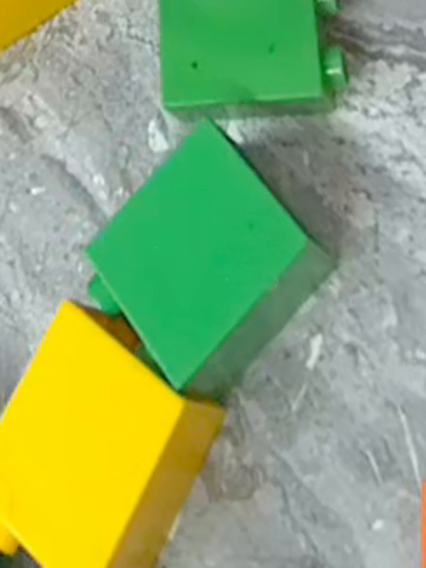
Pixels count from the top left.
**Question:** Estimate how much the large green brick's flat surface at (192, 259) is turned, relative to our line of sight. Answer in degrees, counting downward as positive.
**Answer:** -7

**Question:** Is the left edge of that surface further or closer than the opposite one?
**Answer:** Further

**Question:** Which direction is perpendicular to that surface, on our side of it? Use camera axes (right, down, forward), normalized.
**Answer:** x=-0.27, y=-0.11, z=-0.96

